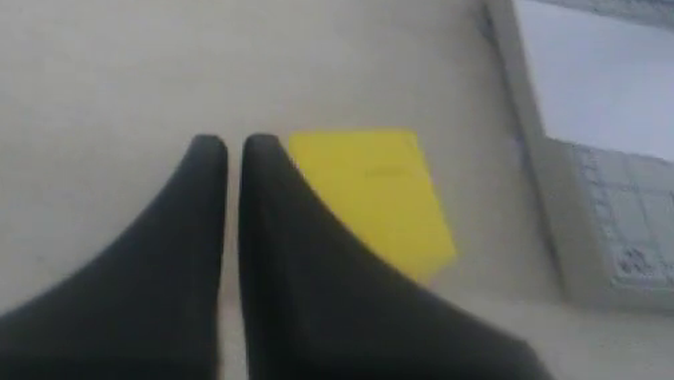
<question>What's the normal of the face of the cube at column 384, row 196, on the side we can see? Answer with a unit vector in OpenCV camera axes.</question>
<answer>x=0.28, y=-0.44, z=-0.85</answer>
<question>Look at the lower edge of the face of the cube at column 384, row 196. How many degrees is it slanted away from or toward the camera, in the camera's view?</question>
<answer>27 degrees toward the camera</answer>
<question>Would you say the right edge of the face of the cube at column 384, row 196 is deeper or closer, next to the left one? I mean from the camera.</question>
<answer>Deeper</answer>
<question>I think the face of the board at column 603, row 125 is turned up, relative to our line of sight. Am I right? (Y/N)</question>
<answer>Y</answer>
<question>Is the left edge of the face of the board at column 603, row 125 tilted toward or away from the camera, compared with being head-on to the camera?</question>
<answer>Toward the camera</answer>
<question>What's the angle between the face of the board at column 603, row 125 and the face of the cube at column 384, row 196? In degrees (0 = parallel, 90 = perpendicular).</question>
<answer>2 degrees</answer>
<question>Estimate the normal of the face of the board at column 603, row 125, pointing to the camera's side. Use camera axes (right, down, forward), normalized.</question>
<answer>x=0.28, y=-0.46, z=-0.84</answer>
